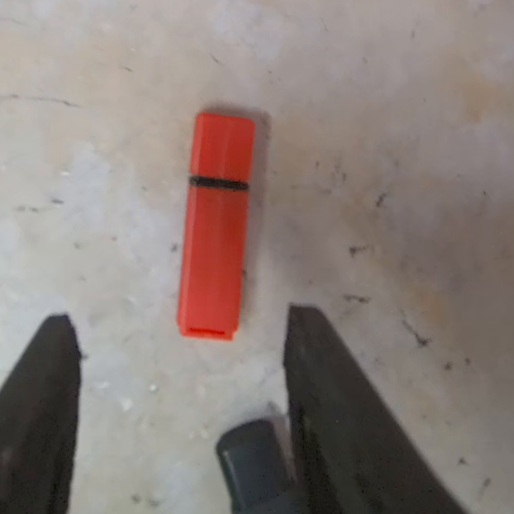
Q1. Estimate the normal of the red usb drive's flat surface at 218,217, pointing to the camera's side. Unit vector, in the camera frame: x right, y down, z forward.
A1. [0.17, 0.23, -0.96]

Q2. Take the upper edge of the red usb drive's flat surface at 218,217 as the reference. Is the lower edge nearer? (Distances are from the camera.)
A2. No.

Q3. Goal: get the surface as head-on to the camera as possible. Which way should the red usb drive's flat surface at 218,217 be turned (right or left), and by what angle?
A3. Turn it left by 6 degrees.

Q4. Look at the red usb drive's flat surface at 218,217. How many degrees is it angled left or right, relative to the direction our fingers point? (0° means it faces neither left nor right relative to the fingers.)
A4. Right by 3 degrees.

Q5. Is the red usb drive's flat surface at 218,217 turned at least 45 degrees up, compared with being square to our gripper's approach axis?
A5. No.

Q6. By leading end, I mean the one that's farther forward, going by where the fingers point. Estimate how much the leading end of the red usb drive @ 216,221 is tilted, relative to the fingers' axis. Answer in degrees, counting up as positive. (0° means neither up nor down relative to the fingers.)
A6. 57

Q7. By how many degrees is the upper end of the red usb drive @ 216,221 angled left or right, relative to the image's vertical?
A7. Right by 4 degrees.

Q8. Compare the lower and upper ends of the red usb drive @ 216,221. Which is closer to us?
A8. Upper.

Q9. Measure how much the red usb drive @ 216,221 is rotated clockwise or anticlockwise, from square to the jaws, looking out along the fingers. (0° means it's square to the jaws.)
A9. Clockwise by 5 degrees.

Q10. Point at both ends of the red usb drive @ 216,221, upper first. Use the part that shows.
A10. 223,114 and 209,339

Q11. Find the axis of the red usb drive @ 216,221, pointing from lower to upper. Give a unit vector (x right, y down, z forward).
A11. [0.08, -0.97, -0.22]

